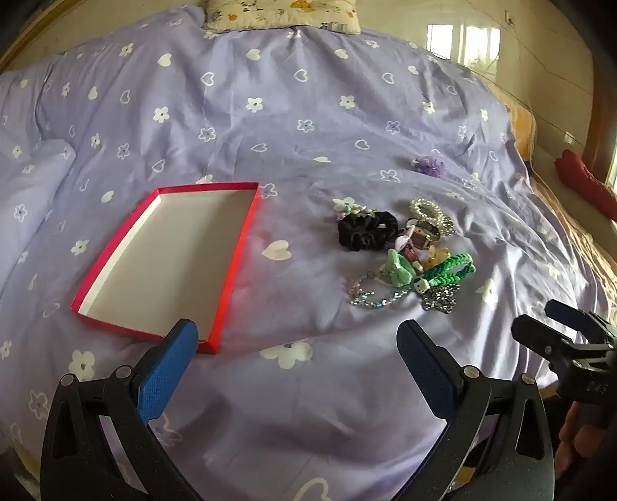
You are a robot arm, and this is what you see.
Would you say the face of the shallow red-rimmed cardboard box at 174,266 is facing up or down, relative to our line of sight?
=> Up.
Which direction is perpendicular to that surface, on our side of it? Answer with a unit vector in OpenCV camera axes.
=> x=0.04, y=-0.71, z=-0.70
